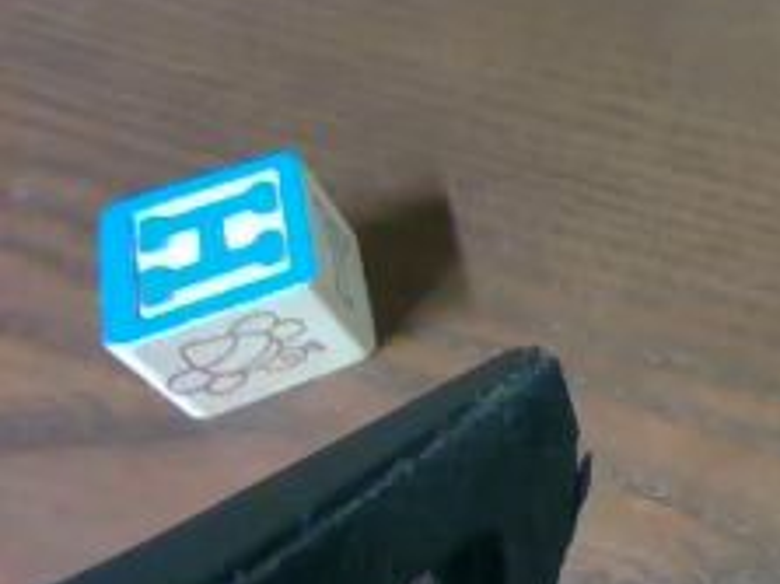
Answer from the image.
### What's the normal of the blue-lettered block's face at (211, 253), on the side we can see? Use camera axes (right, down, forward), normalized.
(-0.35, -0.47, -0.81)

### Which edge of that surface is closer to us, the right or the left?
right

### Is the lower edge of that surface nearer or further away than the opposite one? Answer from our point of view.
nearer

